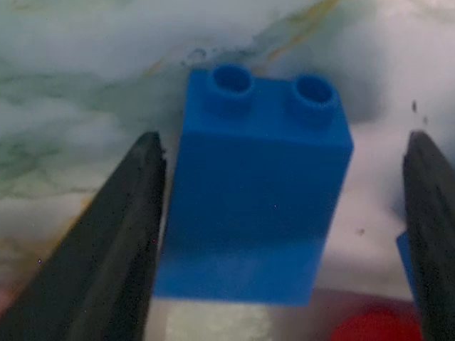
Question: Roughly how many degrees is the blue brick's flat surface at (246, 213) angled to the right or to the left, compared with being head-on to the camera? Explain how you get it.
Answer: Normal (right, down, forward): x=0.01, y=0.72, z=-0.70
Result: Right by 4°

